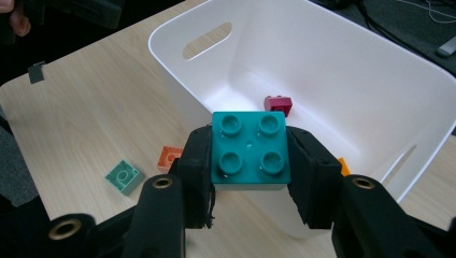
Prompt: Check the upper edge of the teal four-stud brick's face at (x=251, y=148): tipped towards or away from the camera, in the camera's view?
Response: away from the camera

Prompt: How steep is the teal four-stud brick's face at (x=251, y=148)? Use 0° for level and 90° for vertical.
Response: 8°

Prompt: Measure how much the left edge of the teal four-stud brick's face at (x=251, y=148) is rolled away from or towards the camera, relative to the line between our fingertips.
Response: 1° away from the camera

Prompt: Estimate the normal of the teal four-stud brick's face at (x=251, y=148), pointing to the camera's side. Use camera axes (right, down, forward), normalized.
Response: [0.00, -0.41, -0.91]

